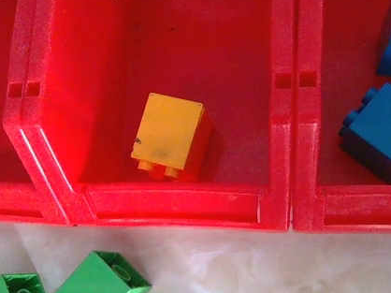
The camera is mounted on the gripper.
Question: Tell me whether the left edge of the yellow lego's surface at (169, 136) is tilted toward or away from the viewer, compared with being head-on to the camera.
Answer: Away.

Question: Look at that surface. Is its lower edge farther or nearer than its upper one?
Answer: Nearer.

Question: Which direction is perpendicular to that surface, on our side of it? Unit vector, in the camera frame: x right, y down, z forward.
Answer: [-0.22, -0.31, -0.92]

